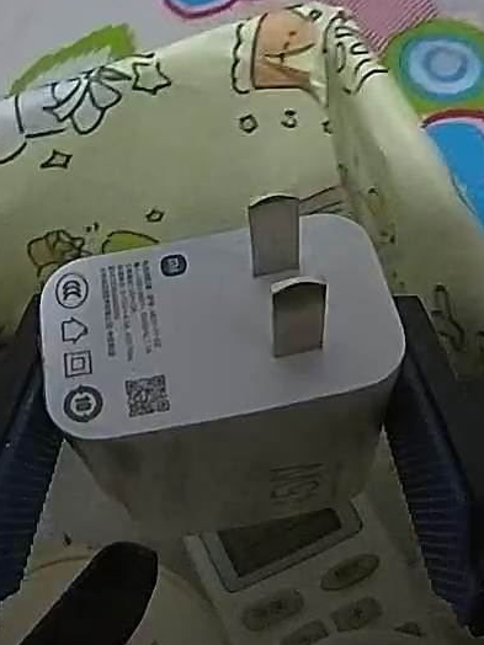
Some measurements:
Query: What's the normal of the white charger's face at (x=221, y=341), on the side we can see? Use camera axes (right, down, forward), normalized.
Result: [-0.06, -0.43, -0.90]
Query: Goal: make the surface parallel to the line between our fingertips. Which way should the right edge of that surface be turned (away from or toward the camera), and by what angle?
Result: Turn it 5 degrees away from the camera
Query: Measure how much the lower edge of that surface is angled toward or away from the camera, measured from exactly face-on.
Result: 24 degrees toward
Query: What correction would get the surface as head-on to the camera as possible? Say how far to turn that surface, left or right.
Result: Turn it 5 degrees right
